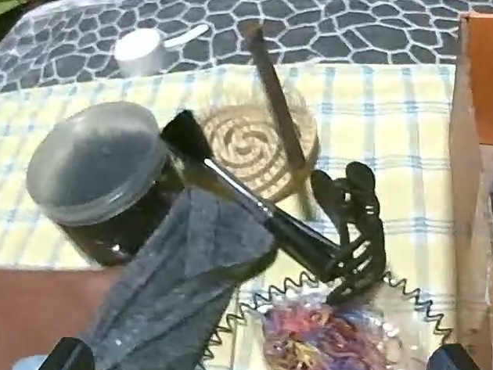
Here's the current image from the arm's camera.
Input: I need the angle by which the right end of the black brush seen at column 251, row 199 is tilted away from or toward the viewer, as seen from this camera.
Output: toward by 5 degrees
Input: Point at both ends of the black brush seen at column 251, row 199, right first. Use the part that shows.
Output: column 336, row 273 and column 165, row 125
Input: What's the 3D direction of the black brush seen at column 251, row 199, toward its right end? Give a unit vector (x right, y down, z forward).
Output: [0.75, 0.65, -0.11]
